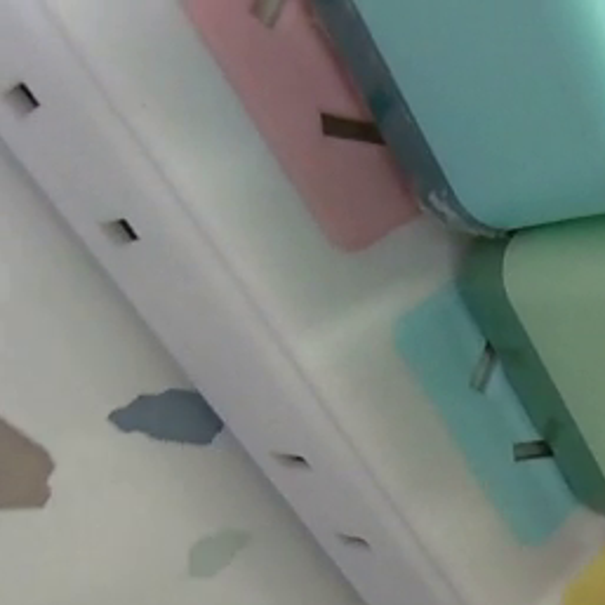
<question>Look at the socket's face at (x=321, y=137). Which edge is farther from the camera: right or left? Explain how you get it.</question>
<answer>Normal (right, down, forward): [0.35, -0.06, -0.93]
Result: Right.</answer>
